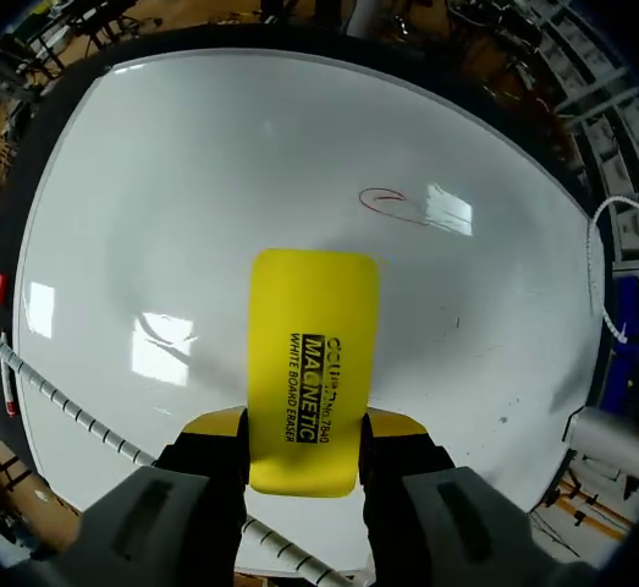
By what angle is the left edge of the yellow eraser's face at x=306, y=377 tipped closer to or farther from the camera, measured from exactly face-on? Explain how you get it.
Normal (right, down, forward): x=0.06, y=-0.11, z=-0.99
Result: 0 degrees.

